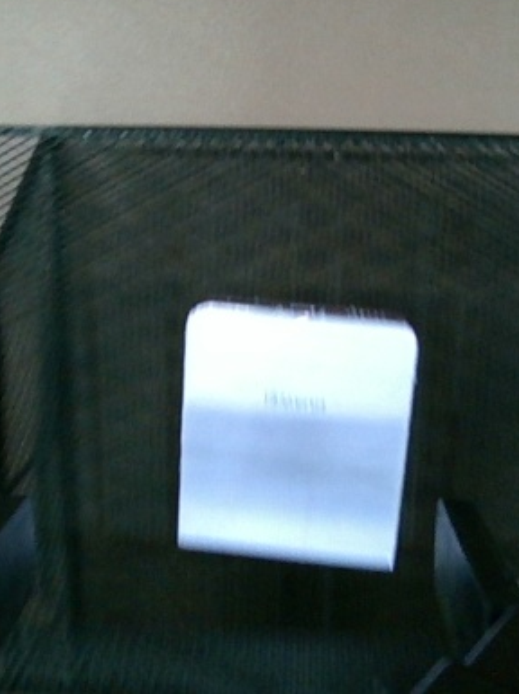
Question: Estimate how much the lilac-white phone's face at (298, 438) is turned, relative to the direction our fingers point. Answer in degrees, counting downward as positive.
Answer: 5

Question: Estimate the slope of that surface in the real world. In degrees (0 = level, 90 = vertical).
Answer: 3 deg

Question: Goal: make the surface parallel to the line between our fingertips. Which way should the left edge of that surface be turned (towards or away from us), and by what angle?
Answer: Turn it 5 deg towards us

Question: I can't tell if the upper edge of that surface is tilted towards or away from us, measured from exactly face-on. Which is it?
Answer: Towards

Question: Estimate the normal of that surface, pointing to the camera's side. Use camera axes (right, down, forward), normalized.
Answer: [-0.12, 0.32, -0.94]

